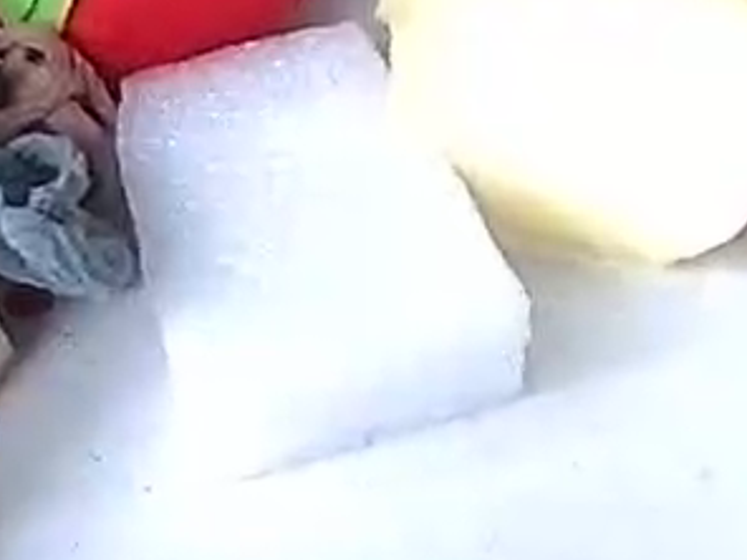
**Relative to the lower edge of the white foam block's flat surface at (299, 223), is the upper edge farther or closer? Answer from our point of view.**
Farther.

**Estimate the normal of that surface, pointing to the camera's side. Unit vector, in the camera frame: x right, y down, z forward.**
[-0.19, -0.67, -0.72]

